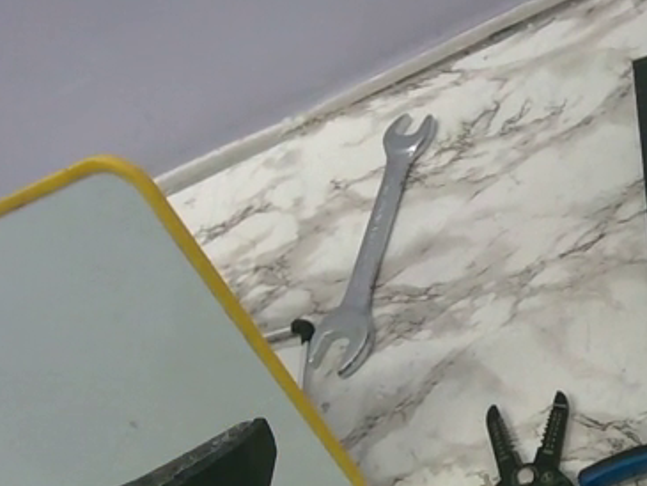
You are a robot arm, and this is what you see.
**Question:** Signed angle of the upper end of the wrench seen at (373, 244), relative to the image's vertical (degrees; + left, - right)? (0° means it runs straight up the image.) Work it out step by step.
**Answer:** Ends: upper (414, 110); lower (334, 374)
Result: -17

